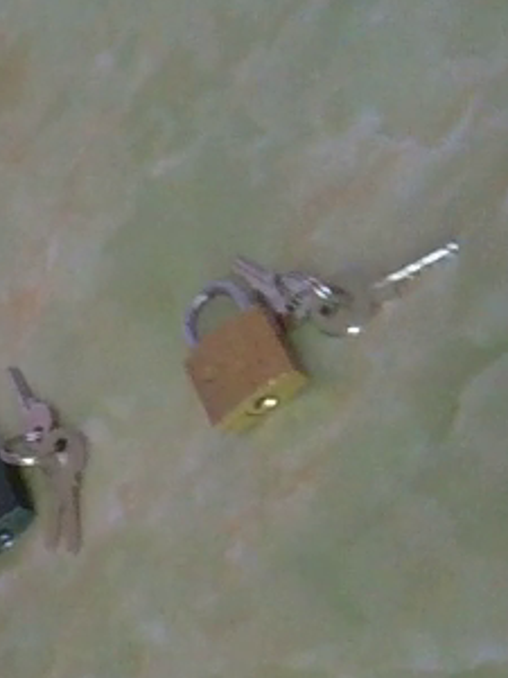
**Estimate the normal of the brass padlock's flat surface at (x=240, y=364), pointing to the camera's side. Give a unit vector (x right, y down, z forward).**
[-0.55, -0.32, -0.77]

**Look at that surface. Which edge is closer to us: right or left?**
right

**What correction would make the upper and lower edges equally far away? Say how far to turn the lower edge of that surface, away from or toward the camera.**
turn it 22 deg away from the camera

